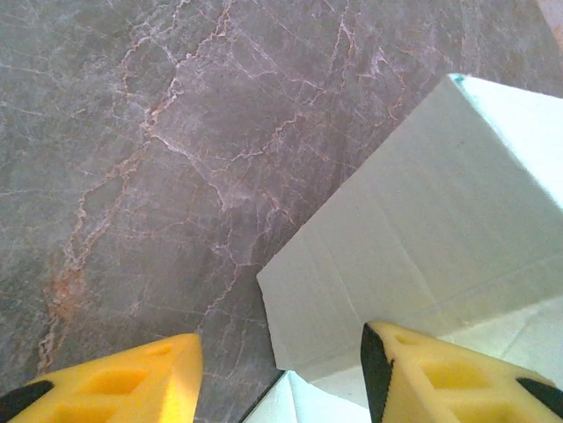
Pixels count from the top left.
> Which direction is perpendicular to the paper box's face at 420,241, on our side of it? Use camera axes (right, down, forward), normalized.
x=-0.83, y=0.05, z=-0.55
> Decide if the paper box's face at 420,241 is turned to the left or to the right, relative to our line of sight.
left
